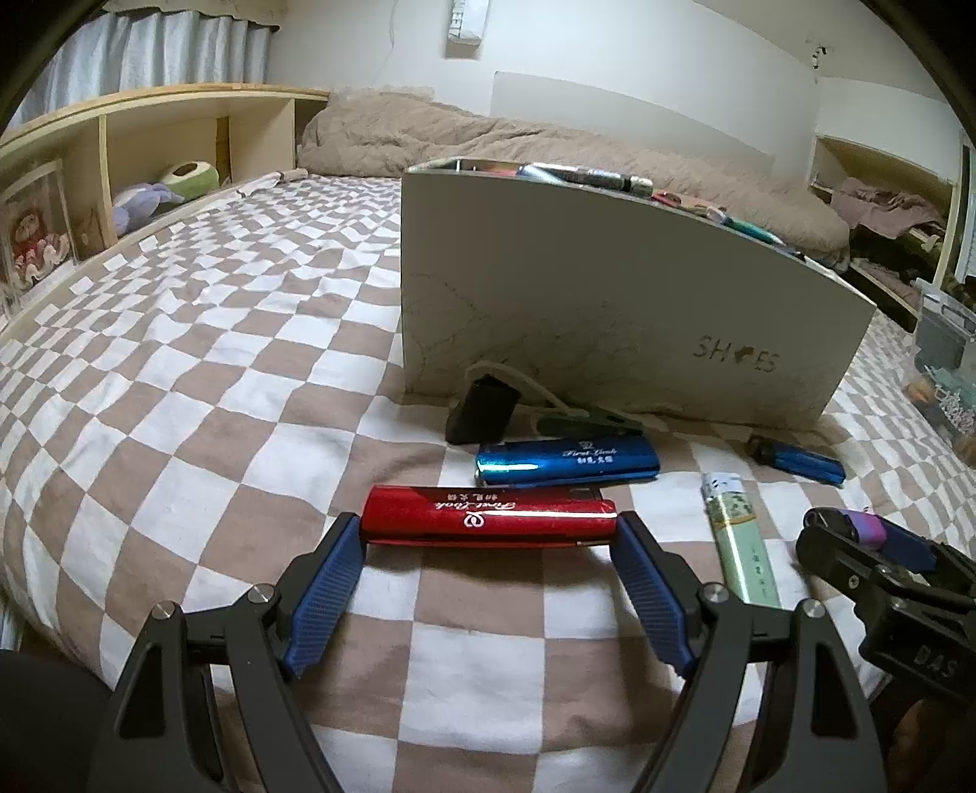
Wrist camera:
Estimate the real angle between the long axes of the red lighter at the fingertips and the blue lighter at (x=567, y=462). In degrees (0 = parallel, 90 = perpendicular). 11 degrees
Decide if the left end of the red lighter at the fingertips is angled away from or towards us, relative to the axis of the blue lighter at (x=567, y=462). away from us
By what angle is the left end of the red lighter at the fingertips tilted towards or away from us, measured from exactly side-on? away from us by 2 degrees
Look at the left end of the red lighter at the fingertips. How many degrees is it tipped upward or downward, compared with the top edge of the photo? upward by 2 degrees
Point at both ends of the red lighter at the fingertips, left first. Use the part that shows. (x=360, y=511) and (x=616, y=518)
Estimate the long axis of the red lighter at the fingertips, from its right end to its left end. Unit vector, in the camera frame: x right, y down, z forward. [-1.00, -0.02, 0.04]
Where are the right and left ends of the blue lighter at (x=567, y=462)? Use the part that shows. (x=659, y=456) and (x=475, y=466)
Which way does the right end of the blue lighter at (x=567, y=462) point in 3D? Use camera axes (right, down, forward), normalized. [0.99, -0.01, 0.16]
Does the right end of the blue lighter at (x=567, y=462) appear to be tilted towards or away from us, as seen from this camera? away from us
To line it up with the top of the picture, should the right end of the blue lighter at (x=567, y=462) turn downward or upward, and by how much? turn it downward by 3 degrees
